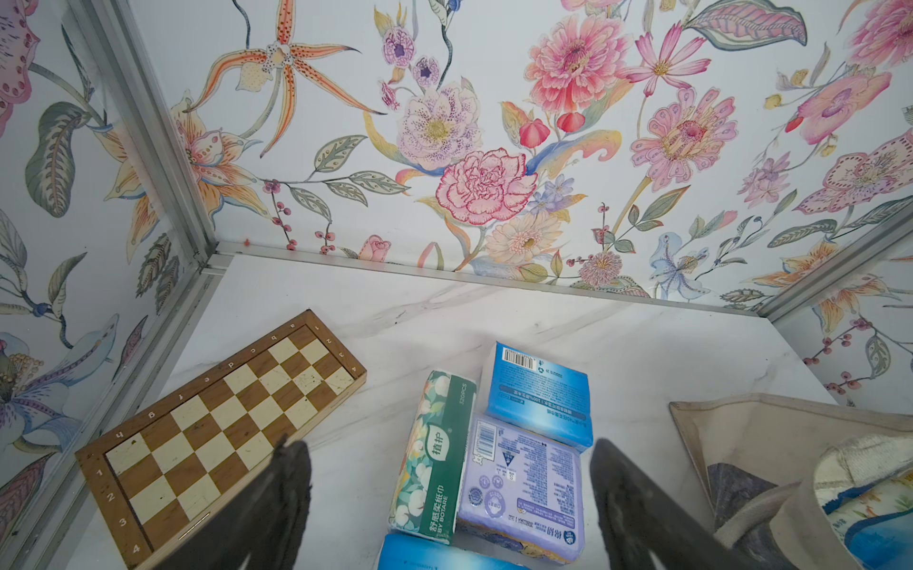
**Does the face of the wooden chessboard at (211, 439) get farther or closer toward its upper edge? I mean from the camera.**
farther

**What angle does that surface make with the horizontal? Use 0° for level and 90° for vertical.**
0°

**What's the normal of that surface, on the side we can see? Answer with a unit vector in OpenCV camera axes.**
x=0.24, y=-0.65, z=-0.72

